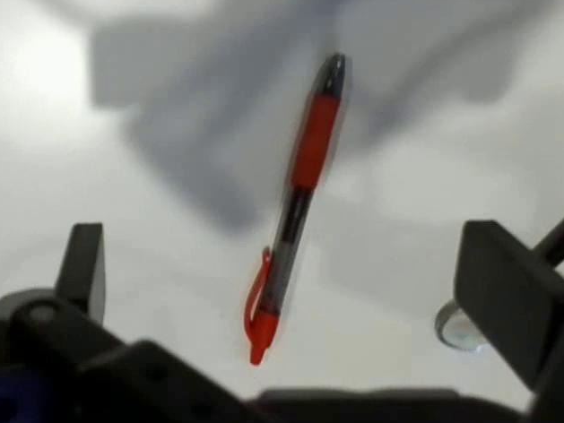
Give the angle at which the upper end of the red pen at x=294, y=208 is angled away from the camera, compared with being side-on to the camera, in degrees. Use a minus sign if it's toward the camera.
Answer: -20
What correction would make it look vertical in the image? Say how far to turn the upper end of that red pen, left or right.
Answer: turn it 16° left
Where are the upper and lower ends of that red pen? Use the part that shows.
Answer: x=338, y=53 and x=250, y=363
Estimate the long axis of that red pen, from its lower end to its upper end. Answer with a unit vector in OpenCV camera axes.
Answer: (0.25, -0.91, -0.33)
